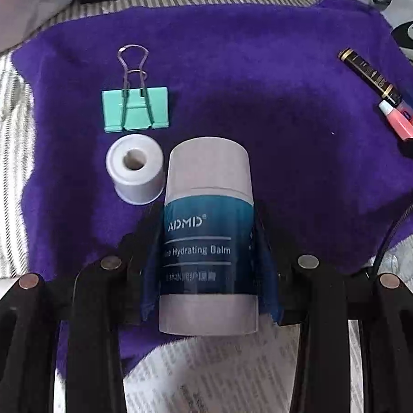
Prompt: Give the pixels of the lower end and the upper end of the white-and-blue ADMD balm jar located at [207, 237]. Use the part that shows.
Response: [210, 336] and [204, 137]

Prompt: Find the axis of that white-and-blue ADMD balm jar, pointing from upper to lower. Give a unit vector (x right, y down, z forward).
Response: [0.03, 0.97, -0.25]

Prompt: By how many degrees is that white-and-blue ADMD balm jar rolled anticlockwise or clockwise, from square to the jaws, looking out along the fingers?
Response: 2 degrees anticlockwise

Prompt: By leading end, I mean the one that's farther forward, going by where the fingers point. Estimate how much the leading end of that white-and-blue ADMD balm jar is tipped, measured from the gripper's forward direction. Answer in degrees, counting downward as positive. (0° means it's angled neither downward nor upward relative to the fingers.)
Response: -46

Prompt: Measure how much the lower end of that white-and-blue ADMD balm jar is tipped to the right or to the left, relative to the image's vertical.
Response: 2 degrees to the right

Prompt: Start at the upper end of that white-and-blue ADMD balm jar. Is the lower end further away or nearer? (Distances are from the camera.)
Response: nearer

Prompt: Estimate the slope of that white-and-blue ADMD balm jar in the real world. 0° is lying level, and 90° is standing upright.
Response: 0 degrees

